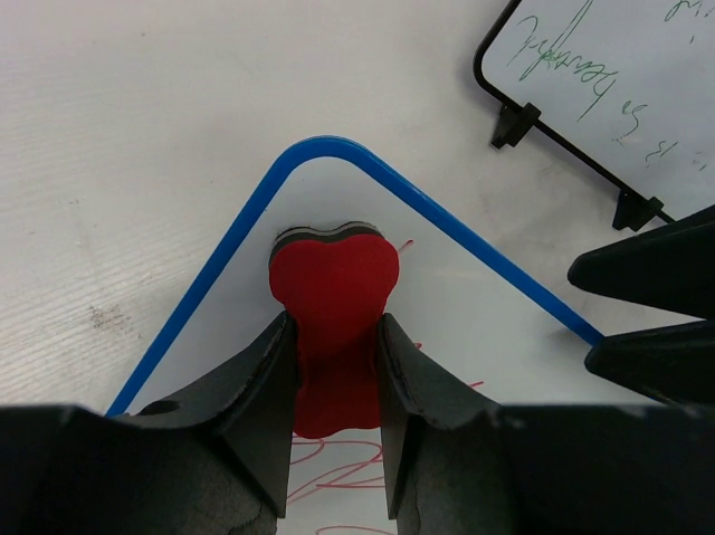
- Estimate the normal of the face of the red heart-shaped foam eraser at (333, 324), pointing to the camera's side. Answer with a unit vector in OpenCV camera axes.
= (0.10, 0.38, -0.92)
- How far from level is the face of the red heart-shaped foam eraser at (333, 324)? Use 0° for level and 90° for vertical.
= 33°
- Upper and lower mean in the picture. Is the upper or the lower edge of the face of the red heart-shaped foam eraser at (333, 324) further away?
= lower
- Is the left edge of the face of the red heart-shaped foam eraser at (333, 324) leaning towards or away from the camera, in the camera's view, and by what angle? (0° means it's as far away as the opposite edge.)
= towards by 4°
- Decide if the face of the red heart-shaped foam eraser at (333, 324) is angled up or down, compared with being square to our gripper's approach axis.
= up
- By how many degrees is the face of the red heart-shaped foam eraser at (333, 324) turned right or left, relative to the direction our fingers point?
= right by 7°
